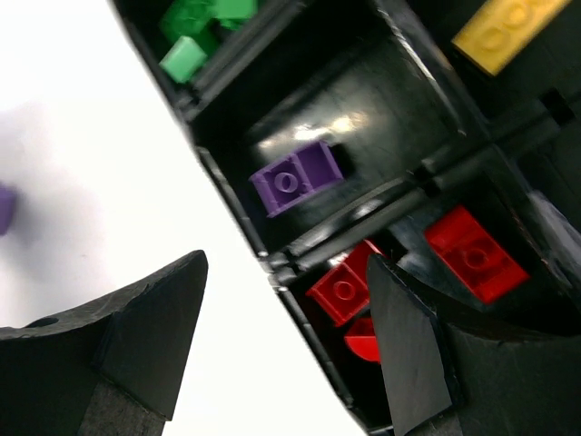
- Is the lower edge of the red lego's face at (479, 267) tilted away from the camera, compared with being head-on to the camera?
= Yes
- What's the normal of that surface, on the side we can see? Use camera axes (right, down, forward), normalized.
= x=-0.40, y=0.08, z=-0.91
